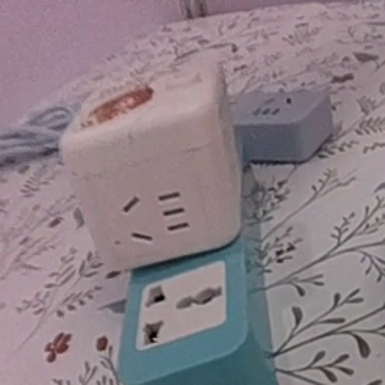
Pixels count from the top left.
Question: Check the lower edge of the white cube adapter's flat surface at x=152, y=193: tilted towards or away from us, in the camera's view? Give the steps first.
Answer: Normal (right, down, forward): x=-0.05, y=0.50, z=-0.86
Result: Away

